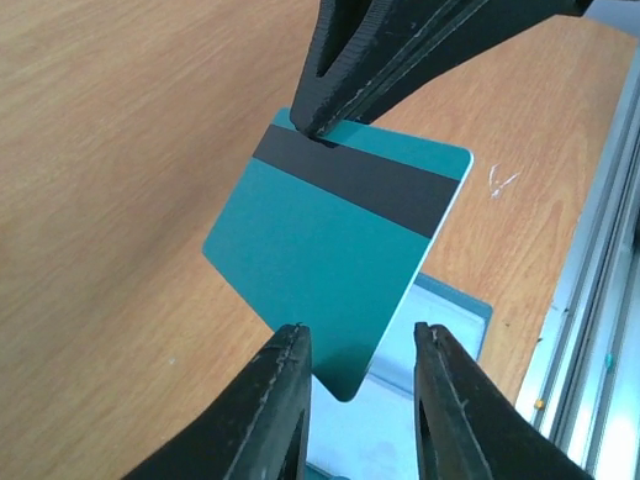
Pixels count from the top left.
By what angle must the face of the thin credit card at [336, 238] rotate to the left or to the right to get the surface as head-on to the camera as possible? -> Turn it 46 degrees right
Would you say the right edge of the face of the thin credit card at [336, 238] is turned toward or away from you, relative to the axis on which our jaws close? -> Toward
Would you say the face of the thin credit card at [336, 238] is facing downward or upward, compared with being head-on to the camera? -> Up
